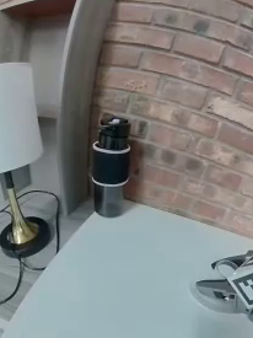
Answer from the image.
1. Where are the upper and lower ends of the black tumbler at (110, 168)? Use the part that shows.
(115, 117) and (108, 216)
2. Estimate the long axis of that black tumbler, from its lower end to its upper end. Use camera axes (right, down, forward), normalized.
(0.11, -0.94, -0.33)
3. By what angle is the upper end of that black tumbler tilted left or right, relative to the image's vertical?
4° right
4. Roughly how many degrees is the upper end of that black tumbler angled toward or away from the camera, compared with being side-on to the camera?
20° toward the camera
